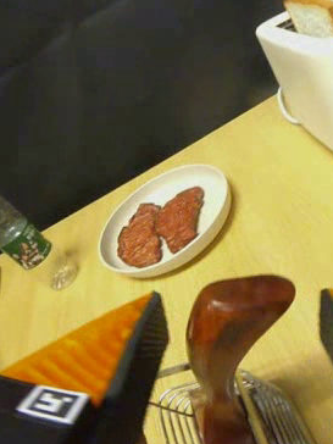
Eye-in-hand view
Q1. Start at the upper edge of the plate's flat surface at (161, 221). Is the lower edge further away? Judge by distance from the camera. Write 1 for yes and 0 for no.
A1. 0

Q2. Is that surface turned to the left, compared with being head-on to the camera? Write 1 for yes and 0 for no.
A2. 1

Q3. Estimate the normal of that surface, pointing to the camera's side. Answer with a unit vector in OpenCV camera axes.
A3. x=-0.54, y=-0.65, z=-0.54

